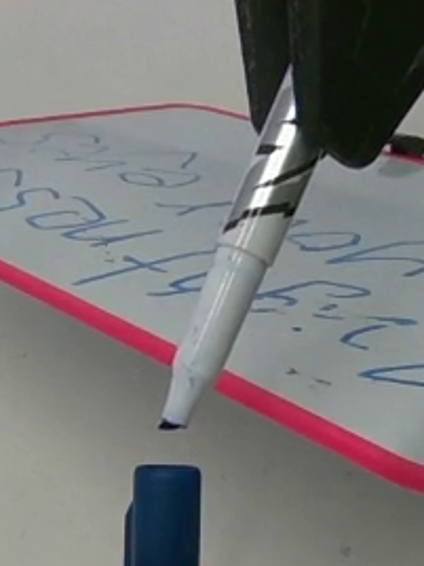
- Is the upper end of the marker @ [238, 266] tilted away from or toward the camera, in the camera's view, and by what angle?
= 3° away from the camera
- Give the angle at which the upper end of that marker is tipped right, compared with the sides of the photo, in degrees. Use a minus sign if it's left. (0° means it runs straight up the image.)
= 22
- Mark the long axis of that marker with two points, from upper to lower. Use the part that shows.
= [312, 87] and [170, 431]
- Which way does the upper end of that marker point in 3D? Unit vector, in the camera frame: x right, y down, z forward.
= x=0.38, y=-0.92, z=0.03
